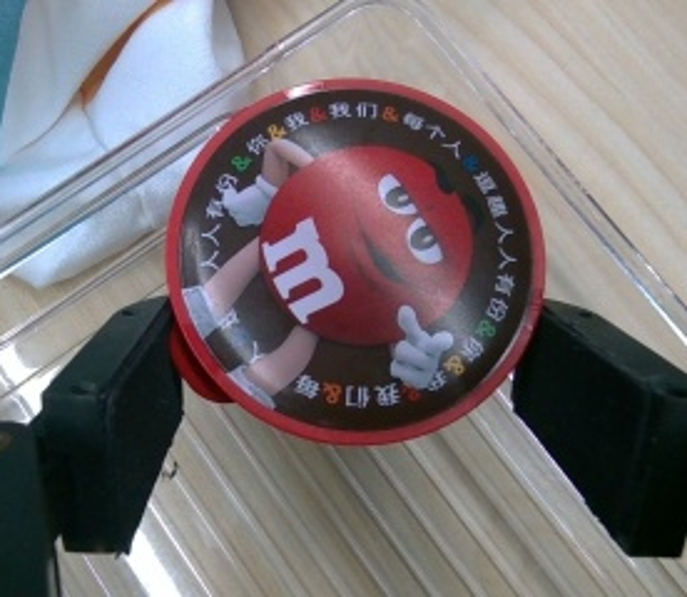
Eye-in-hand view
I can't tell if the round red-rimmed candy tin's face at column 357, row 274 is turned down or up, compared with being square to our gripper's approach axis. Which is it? Up.
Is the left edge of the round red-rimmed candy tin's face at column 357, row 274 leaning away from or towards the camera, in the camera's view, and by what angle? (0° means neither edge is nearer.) 5° towards.
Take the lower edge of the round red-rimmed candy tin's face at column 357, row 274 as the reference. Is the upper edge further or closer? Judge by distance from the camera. Further.
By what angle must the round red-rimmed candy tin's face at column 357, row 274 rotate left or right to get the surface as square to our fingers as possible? Turn it 2° right.
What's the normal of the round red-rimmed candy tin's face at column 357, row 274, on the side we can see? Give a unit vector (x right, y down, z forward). (0.06, -0.13, -0.99)
